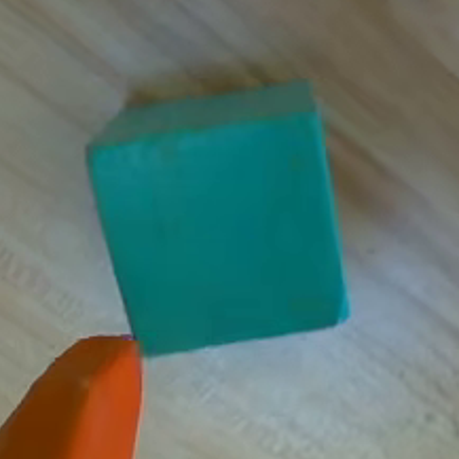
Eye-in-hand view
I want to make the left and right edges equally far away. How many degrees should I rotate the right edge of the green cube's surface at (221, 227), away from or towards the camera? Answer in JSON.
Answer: {"turn": "away", "degrees": 3}
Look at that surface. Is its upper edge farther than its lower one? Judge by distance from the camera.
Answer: no
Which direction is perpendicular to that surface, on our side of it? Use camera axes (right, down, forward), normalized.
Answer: [-0.04, 0.28, -0.96]
